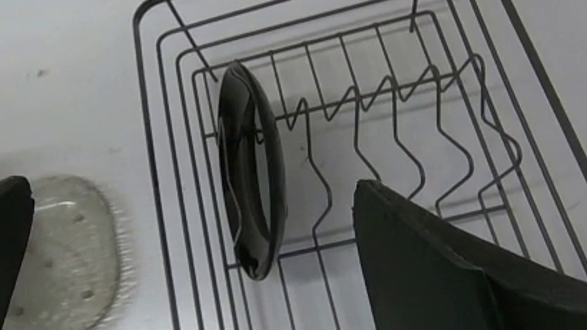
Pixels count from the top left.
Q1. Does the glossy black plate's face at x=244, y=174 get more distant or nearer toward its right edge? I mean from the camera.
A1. Nearer

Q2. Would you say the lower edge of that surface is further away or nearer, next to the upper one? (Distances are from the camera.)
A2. Further away

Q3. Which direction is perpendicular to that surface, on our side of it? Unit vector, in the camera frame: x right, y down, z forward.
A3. x=-0.92, y=0.09, z=-0.38

